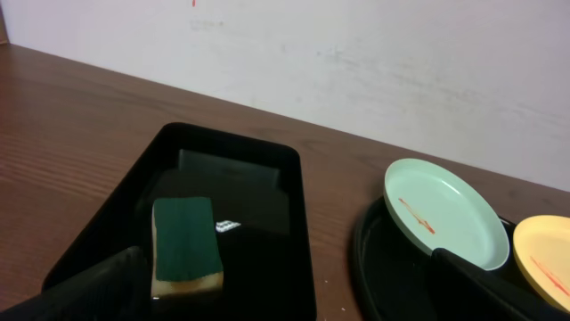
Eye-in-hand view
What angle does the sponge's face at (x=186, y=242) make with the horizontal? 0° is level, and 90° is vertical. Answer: 7°
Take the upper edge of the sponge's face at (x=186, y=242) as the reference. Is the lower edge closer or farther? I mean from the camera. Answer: Closer
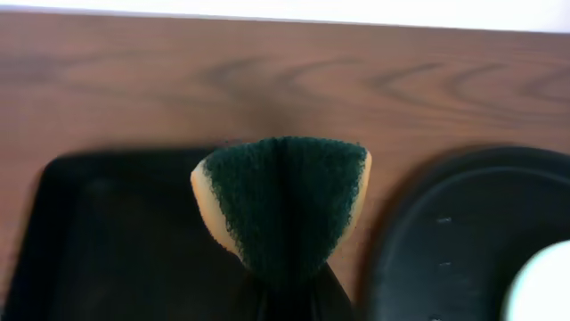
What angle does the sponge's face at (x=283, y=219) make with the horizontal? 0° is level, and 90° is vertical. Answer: 11°
